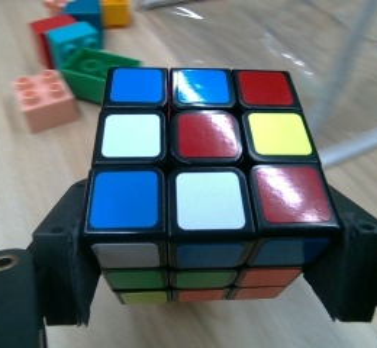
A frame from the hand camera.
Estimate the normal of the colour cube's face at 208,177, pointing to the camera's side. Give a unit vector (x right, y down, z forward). [0.06, -0.54, -0.84]
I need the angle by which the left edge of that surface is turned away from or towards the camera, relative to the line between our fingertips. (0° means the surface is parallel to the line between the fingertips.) 0°.
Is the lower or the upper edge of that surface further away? The upper edge.
